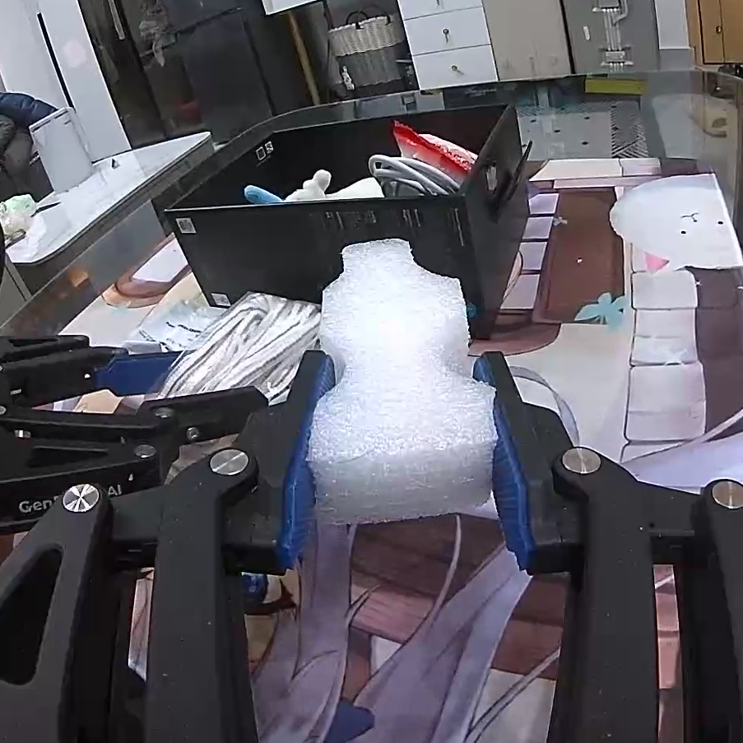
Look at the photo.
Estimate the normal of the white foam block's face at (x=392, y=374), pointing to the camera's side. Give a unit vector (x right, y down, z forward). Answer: (-0.08, -0.77, -0.63)
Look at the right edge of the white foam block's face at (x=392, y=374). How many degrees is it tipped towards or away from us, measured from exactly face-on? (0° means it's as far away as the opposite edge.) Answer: 6° towards
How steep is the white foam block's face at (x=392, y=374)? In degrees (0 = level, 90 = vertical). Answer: 11°
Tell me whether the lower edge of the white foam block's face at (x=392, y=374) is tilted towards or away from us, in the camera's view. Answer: Towards
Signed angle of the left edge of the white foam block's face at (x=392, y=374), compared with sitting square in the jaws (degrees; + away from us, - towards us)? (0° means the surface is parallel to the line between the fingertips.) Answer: 3
